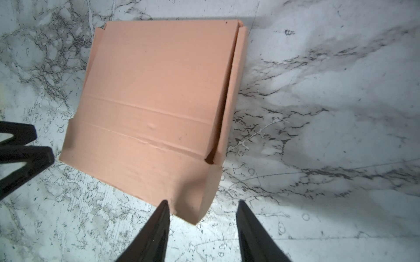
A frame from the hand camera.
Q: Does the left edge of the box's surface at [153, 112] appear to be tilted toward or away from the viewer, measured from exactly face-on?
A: away
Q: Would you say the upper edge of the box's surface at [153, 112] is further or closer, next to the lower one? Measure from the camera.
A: further
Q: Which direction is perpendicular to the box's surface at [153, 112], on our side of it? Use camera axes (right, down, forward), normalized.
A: x=-0.24, y=-0.13, z=-0.96
